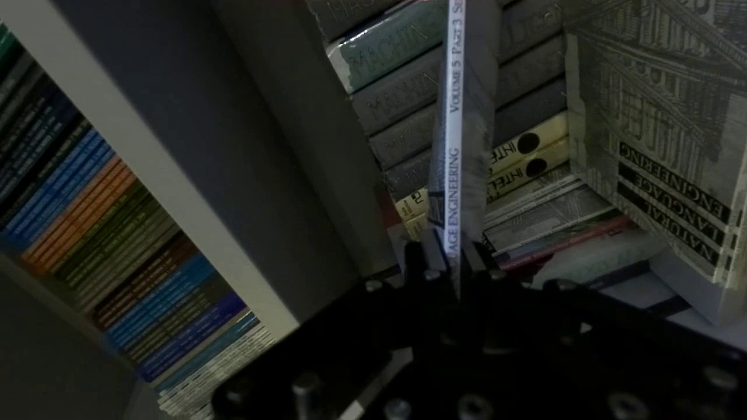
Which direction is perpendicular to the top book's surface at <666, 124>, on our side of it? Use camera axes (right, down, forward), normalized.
[-0.92, 0.39, 0.04]
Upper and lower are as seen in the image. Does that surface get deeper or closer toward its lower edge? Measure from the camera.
Deeper
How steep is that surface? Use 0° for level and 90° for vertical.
0 deg
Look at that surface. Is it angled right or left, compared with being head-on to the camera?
Left
